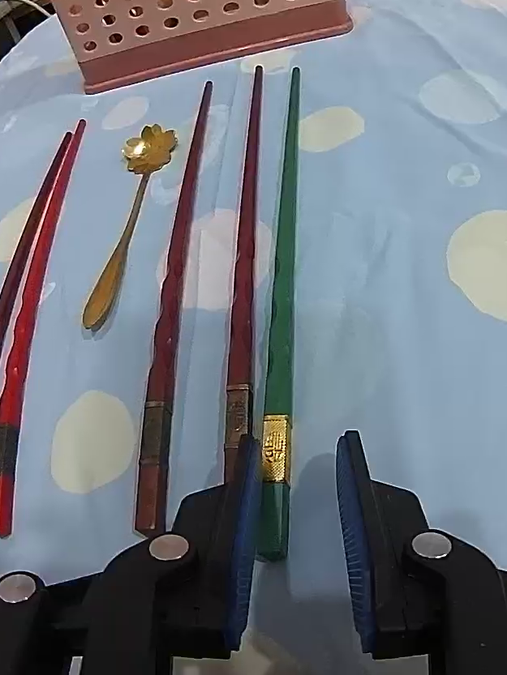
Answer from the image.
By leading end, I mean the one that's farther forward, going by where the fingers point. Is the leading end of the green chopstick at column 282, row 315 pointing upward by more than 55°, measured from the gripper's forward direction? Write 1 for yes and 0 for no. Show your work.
Ends: upper column 295, row 68; lower column 273, row 562
Axis, lower to upper (right, down, forward): [0.07, -0.83, 0.55]
Fingers: [0.09, -0.28, 0.96]
Result: 0
